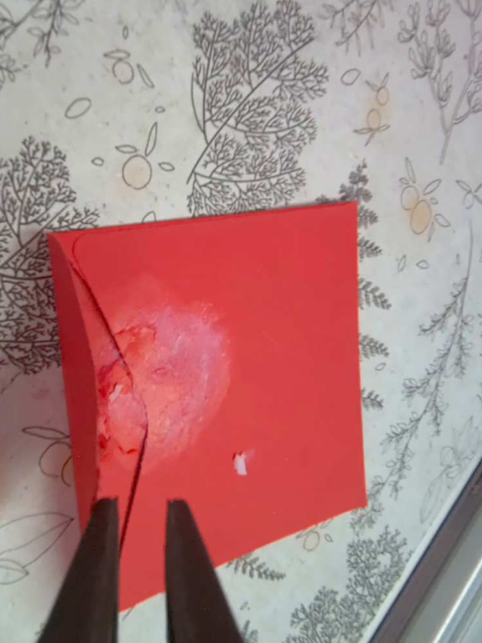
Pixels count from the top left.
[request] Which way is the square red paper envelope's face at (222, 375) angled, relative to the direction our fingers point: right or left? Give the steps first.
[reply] Normal (right, down, forward): [0.58, 0.17, -0.79]
Fingers: [-0.17, -0.55, 0.82]
Result: right
